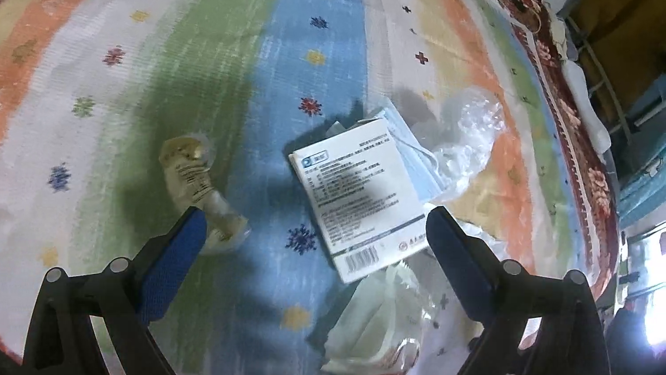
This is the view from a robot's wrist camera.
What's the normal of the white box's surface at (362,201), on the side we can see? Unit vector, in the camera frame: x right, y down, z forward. (0.04, -0.08, -1.00)
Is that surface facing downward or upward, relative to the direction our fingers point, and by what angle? up by 31°
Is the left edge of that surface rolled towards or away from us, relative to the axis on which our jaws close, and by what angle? away by 2°
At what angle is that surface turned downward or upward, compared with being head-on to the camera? up by 2°
